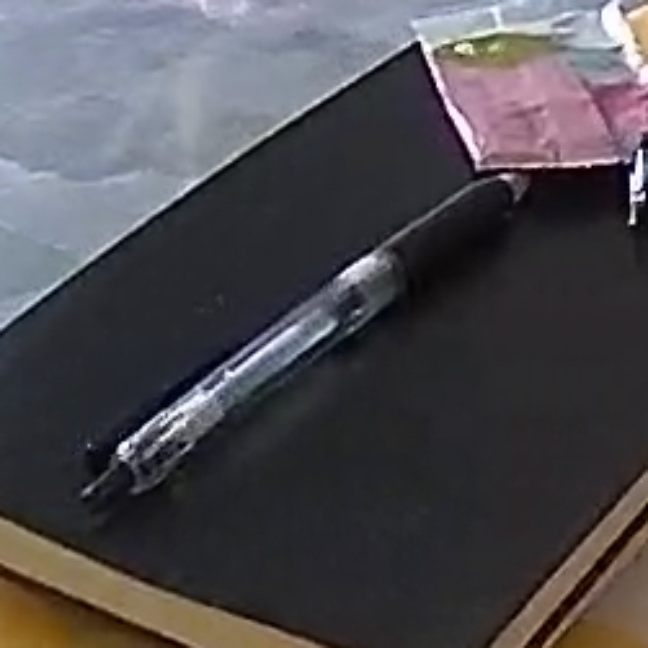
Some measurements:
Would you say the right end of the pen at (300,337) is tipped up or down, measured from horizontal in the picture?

up

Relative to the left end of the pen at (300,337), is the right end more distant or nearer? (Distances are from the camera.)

more distant

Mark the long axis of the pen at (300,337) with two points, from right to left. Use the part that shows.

(523,180) and (86,505)

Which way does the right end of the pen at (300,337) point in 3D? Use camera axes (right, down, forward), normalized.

[0.63, -0.45, 0.63]

